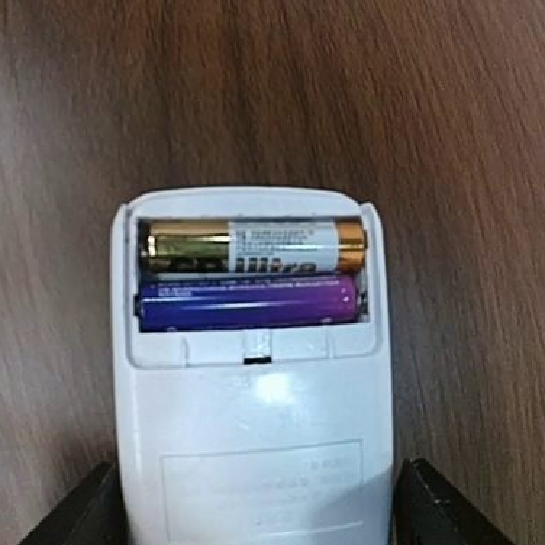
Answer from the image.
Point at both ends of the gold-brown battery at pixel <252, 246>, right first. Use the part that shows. <366, 245> and <139, 247>
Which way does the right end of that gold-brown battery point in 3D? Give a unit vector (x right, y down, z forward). x=0.99, y=-0.02, z=0.15
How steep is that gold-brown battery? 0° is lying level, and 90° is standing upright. 2 deg.
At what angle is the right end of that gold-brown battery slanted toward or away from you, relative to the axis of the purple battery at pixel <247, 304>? 1 deg toward.
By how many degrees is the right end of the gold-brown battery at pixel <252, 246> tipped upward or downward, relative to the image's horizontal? 1 deg up.
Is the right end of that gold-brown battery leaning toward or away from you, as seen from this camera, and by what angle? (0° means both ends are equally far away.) 7 deg away.
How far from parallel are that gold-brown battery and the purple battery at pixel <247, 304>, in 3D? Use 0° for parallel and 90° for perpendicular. 2 deg.
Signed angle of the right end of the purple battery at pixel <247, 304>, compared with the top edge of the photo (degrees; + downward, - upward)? -3
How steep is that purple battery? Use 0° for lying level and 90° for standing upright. 2 deg.
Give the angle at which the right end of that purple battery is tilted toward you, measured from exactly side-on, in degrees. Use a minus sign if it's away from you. -7
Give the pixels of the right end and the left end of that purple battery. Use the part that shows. <358, 297> and <136, 308>
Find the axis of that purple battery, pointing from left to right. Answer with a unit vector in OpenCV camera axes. x=0.99, y=-0.04, z=0.16
